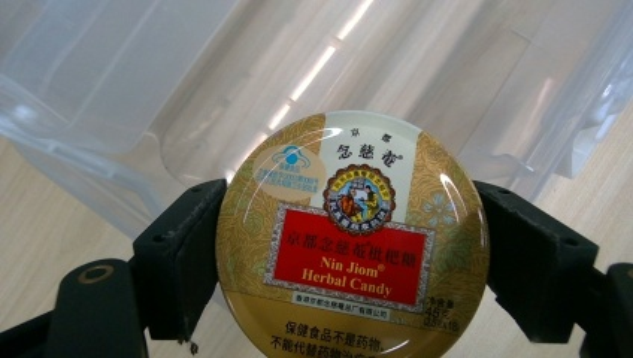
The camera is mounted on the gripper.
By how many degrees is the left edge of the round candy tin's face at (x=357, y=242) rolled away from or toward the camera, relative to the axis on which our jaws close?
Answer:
Away from the camera by 2 degrees
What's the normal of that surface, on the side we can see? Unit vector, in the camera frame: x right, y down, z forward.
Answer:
[-0.03, -0.06, -1.00]
